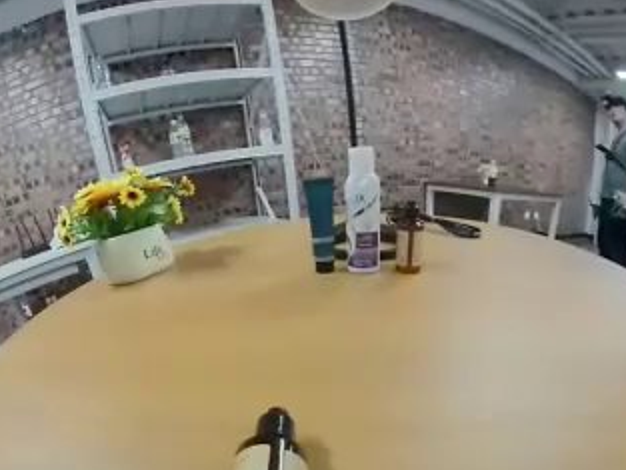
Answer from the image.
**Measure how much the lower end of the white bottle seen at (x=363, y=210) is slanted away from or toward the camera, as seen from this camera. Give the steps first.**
Ends: lower (x=363, y=271); upper (x=360, y=146)
Axis, upper to lower (right, down, forward): (0.06, 0.99, 0.10)
Result: 2° away from the camera

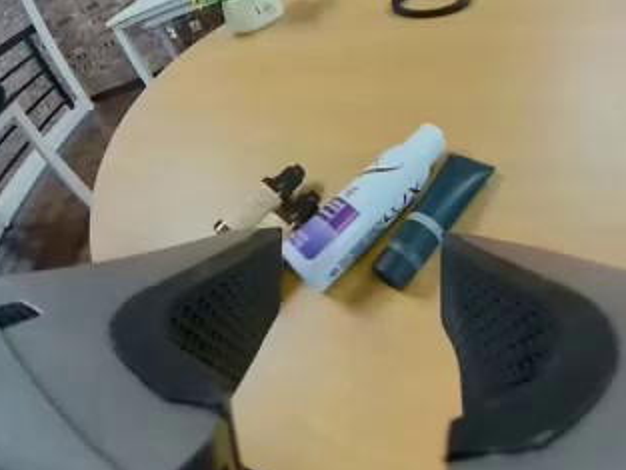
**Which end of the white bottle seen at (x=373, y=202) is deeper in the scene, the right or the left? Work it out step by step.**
Ends: left (x=297, y=274); right (x=442, y=132)
Axis, right to left (right, down, forward): (-0.74, 0.65, -0.15)
Result: The right end

